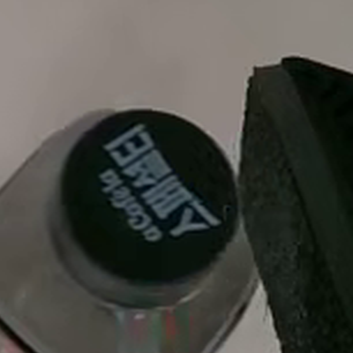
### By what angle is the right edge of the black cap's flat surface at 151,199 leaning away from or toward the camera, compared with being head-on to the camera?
10° away from the camera

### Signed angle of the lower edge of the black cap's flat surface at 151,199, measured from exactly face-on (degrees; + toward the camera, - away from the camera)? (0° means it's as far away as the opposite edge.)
17

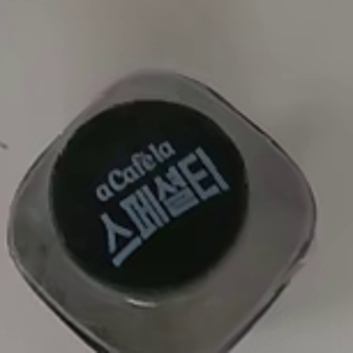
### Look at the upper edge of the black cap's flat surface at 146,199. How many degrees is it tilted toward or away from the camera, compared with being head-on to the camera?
7° away from the camera

